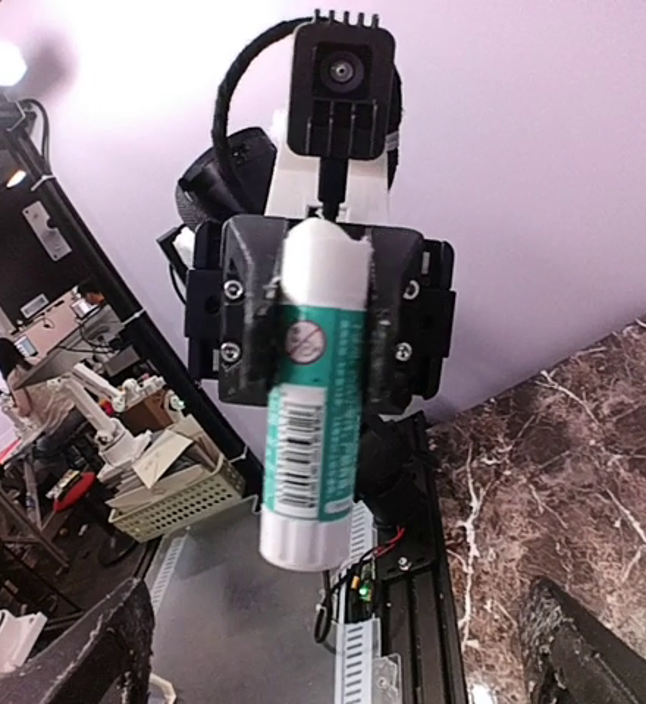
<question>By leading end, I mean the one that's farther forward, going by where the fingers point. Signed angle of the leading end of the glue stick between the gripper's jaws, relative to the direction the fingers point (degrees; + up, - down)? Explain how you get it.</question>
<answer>Ends: upper [329, 218]; lower [305, 571]
Axis, lower to upper (right, down, forward): [0.07, -0.99, -0.08]
Fingers: [0.02, -0.43, 0.90]
Result: 69</answer>
